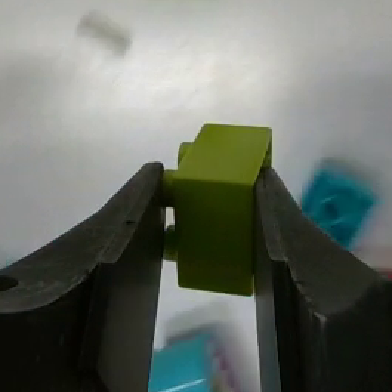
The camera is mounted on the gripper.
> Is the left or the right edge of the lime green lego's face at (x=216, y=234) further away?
Left.
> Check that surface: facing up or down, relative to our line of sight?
Down.
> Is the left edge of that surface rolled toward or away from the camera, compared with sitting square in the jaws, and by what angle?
9 degrees away.
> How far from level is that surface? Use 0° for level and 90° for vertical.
11 degrees.
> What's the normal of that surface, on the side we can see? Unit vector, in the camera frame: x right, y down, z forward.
x=-0.22, y=0.43, z=-0.87
